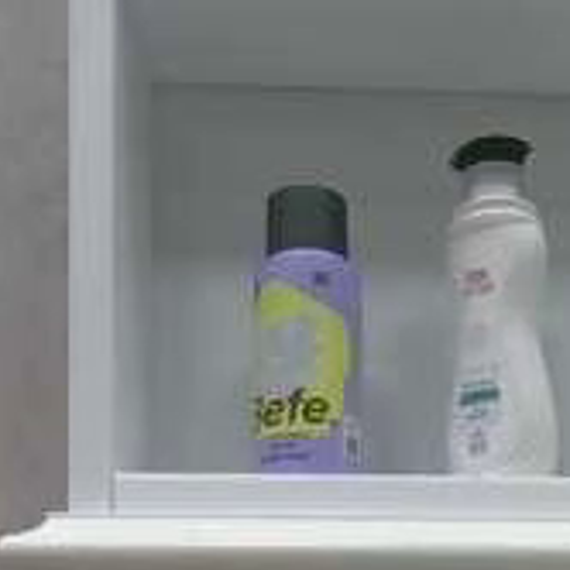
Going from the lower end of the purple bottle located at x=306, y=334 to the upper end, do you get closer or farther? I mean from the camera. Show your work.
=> Ends: upper x=307, y=186; lower x=305, y=473
Axis, lower to upper (right, down, forward): (0.03, -0.91, 0.42)
Result: farther
